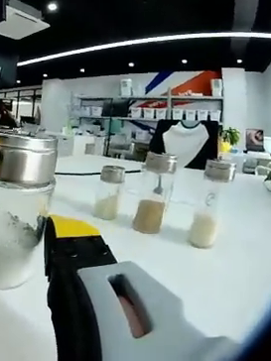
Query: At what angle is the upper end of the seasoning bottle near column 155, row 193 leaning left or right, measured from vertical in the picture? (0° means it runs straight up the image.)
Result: 13° right
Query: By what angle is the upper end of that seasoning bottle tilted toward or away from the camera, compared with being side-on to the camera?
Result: 14° toward the camera
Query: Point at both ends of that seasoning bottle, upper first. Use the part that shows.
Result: column 162, row 153 and column 144, row 232
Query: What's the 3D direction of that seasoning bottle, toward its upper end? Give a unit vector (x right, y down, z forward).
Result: (0.15, -0.97, -0.19)
